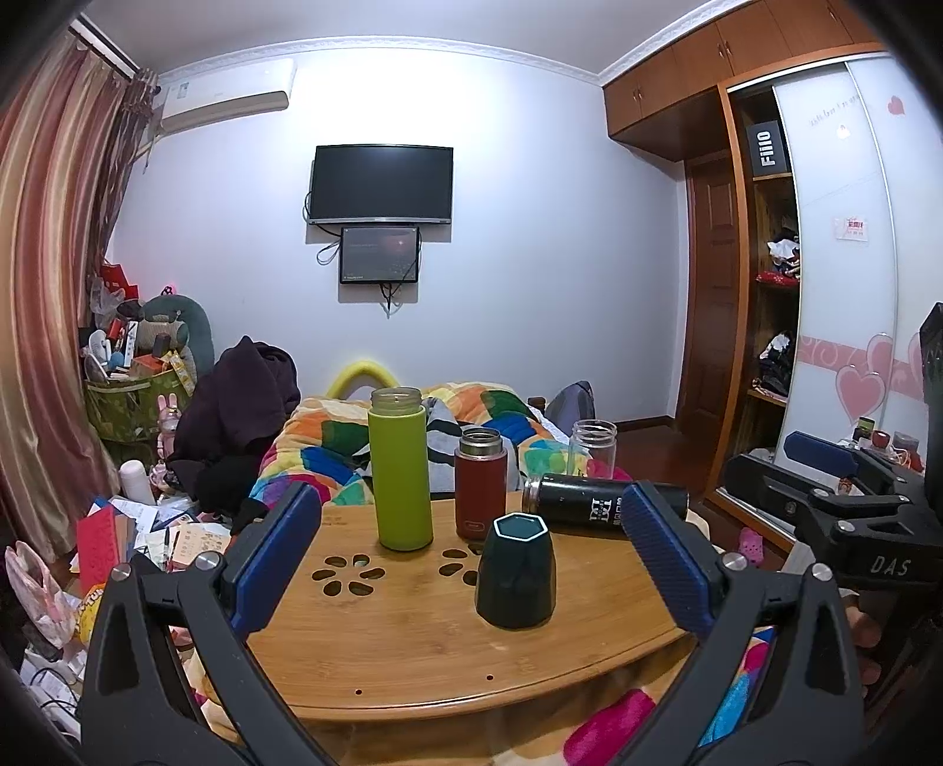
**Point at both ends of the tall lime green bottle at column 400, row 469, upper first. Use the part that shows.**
column 398, row 387 and column 406, row 551

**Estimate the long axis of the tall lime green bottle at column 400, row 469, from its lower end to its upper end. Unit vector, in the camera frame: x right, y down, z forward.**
(0.02, -0.99, -0.15)

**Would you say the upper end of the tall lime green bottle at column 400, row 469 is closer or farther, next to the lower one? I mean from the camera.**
closer

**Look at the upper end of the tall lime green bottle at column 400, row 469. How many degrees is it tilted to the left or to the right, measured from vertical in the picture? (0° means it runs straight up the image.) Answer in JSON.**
{"direction": "left", "degrees": 3}

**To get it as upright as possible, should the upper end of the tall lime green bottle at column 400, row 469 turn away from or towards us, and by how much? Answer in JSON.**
{"turn": "none", "degrees": 0}

